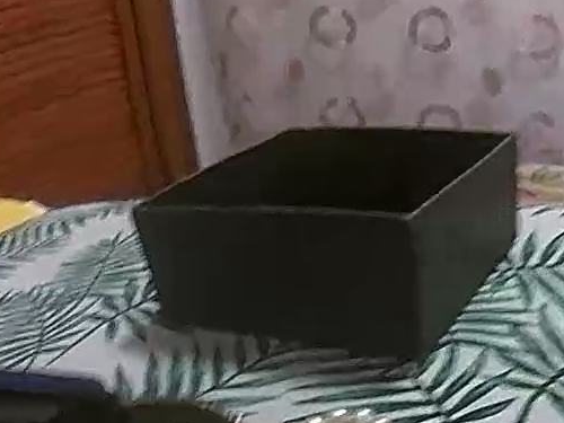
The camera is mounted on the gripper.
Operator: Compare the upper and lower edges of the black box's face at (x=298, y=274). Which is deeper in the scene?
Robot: the lower edge
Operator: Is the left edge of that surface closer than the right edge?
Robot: no
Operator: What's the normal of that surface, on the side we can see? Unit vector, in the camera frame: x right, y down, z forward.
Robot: x=-0.52, y=0.36, z=-0.77
